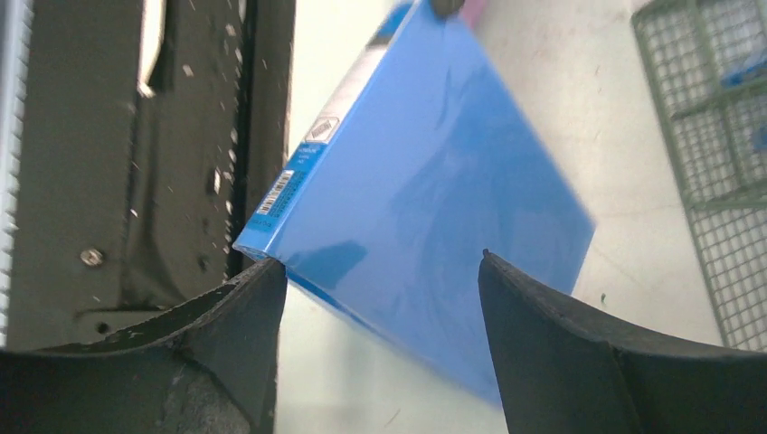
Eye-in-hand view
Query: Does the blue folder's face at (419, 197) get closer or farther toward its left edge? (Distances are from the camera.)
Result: closer
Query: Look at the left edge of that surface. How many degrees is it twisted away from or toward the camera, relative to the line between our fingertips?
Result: 40 degrees toward
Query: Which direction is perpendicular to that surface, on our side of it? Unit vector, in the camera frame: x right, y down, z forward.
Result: (0.64, 0.01, -0.76)
